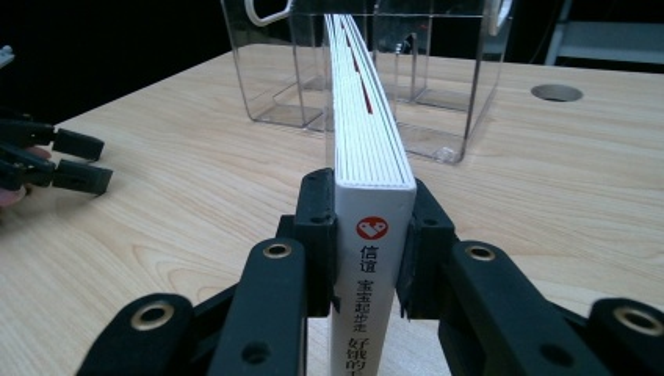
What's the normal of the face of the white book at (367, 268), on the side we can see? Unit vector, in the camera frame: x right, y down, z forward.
x=0.01, y=0.52, z=-0.86
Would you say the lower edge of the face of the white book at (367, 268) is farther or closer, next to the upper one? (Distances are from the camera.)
farther
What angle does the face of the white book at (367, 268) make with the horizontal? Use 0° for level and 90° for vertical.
84°
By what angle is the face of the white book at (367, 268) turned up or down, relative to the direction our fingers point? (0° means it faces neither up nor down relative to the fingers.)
13° down
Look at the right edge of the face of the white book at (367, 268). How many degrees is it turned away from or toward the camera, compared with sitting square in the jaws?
0°
